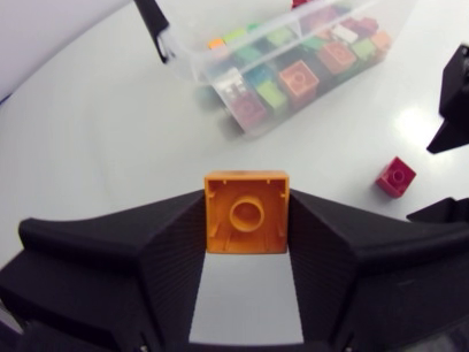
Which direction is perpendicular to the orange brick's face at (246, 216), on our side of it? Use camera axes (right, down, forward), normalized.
x=-0.08, y=0.07, z=-0.99
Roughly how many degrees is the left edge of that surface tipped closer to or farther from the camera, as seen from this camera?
Farther by 2°.
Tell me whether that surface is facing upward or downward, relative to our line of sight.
Down.
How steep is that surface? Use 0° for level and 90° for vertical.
20°.
